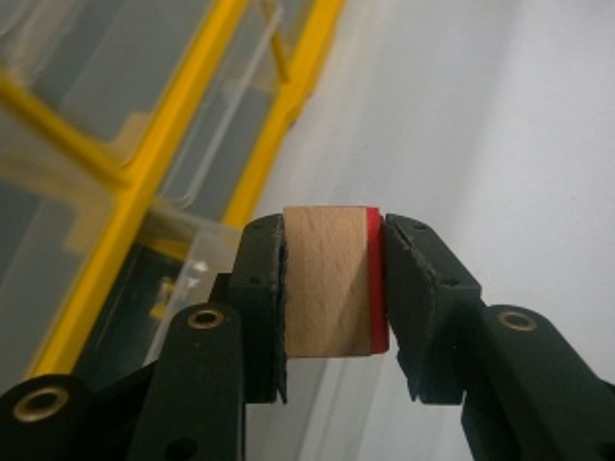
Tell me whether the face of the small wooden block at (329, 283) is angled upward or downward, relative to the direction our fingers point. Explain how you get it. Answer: Normal (right, down, forward): x=0.04, y=-0.14, z=-0.99
Fingers: x=-0.02, y=-0.32, z=0.95
Result: Upward.
